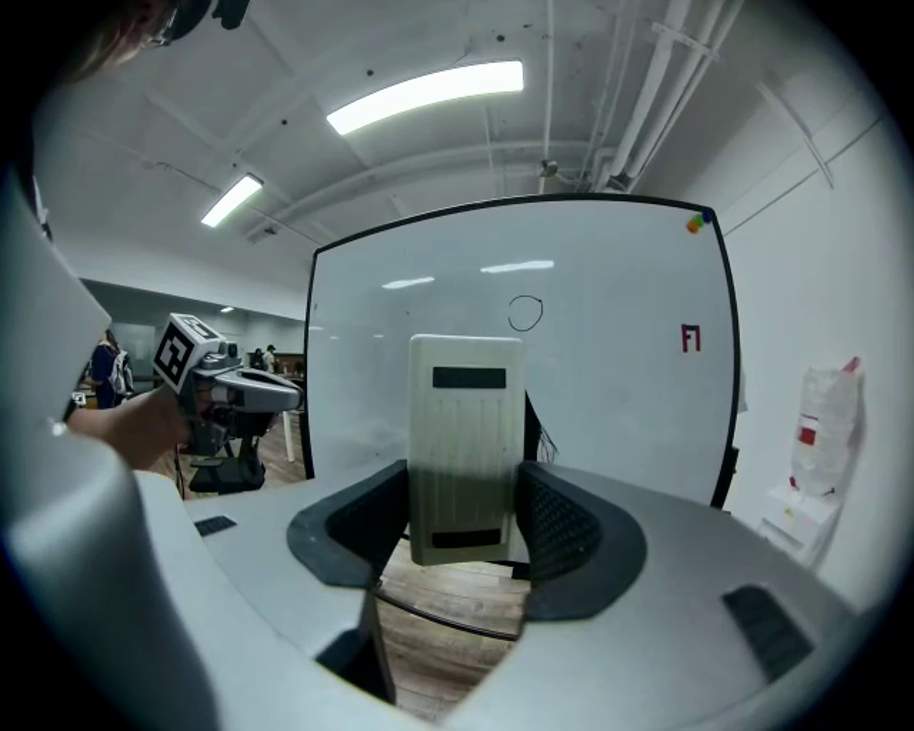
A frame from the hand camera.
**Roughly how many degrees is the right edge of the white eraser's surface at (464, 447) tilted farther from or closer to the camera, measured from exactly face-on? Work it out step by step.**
Normal (right, down, forward): (0.01, -0.09, -1.00)
Result: farther by 3°

